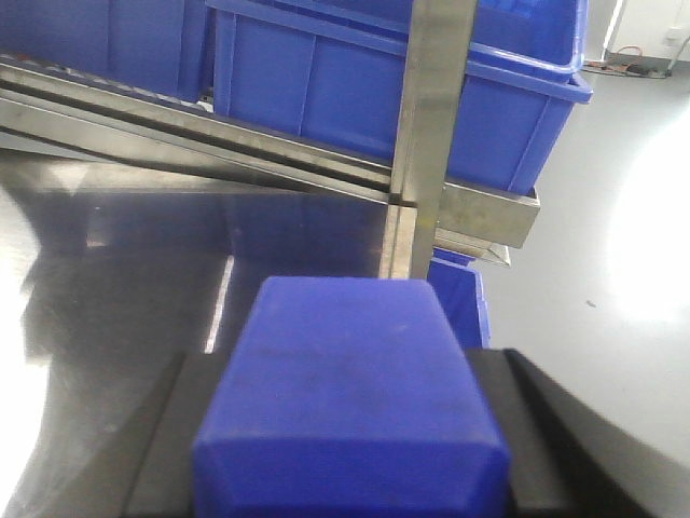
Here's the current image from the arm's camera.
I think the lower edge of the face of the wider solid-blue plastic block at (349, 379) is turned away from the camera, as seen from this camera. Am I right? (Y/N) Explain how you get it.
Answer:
Normal (right, down, forward): [-0.01, -0.92, -0.39]
Result: N
